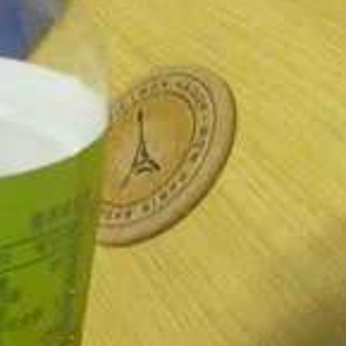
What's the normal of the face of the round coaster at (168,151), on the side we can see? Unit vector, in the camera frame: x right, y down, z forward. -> [-0.59, -0.46, -0.66]
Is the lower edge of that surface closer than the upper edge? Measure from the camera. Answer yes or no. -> yes
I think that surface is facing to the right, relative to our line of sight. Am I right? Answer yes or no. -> no
